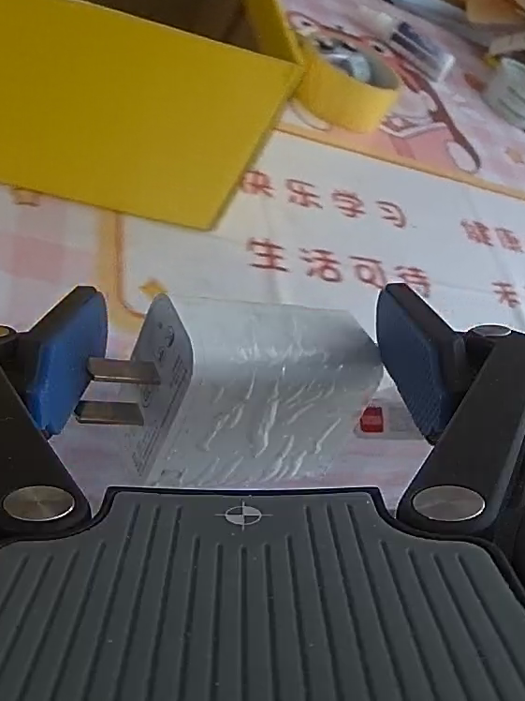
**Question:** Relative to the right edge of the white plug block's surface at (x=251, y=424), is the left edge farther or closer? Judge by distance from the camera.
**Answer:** Closer

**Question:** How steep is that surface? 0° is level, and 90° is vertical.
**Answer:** 70°

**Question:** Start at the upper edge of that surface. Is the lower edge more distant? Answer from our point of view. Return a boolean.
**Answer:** True

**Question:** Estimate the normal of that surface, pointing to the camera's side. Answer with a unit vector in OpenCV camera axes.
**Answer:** [0.32, 0.60, -0.74]

